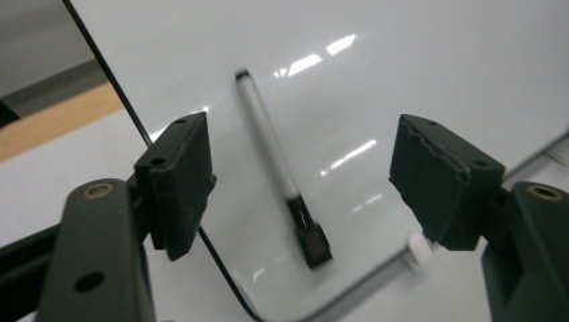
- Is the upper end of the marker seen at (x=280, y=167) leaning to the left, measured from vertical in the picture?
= yep
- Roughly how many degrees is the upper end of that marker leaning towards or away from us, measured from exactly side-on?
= 6 degrees towards us
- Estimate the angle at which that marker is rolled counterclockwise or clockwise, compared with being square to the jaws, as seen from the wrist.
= 23 degrees counterclockwise
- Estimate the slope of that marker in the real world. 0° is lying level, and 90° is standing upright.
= 39 degrees
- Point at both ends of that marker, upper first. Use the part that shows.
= (x=239, y=71) and (x=321, y=264)
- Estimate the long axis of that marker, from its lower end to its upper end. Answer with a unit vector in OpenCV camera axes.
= [-0.39, -0.92, -0.08]
